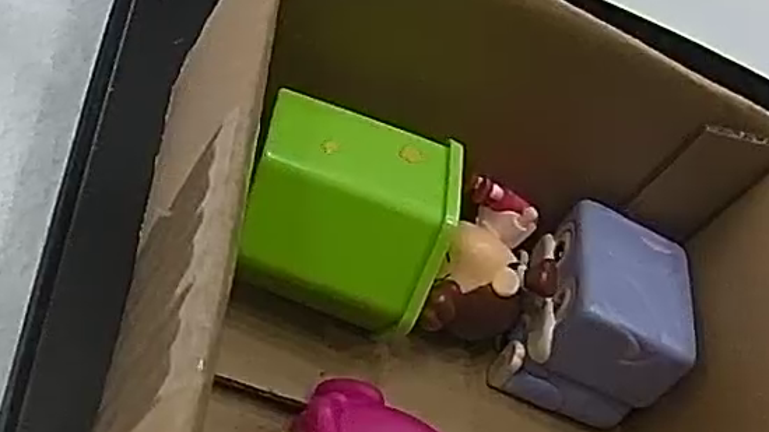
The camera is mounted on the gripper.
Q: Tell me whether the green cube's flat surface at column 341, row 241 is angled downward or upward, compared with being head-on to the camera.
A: down
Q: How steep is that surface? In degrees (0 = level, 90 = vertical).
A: 63°
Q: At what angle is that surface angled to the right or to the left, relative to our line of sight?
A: left by 2°
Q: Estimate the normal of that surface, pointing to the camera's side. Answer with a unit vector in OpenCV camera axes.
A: x=0.01, y=0.40, z=-0.92
